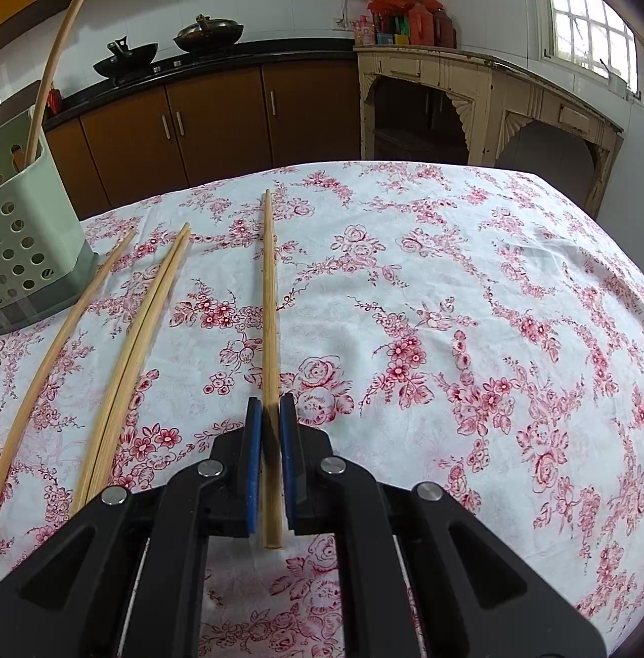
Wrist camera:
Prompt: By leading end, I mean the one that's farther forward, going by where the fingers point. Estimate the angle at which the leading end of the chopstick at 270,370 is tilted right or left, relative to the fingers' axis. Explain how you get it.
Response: Ends: upper 268,190; lower 273,548
Axis, lower to upper (right, down, forward): (-0.12, -0.75, 0.65)
Fingers: (-0.16, -0.26, 0.95)
Result: 1° left

